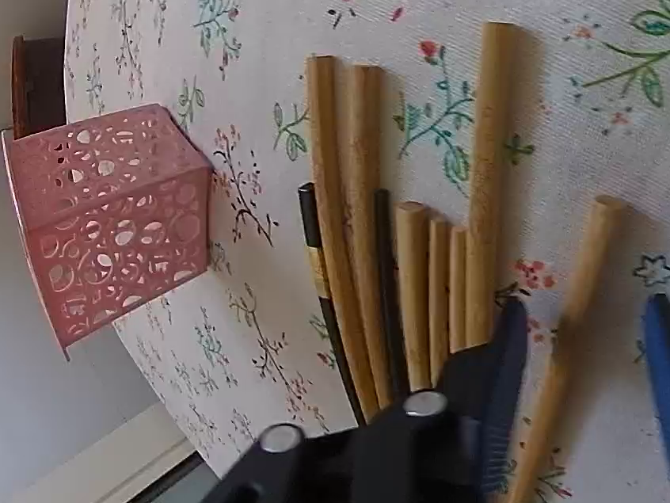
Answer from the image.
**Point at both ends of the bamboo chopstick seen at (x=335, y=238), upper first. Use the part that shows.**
(x=321, y=54) and (x=373, y=418)

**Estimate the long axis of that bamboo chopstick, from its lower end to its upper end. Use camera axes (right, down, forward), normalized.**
[-0.14, -0.92, -0.37]

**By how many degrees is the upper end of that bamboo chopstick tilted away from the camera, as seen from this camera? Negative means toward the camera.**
-24

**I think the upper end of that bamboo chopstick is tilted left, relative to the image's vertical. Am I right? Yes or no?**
yes

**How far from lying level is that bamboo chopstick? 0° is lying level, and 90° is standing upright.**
0°

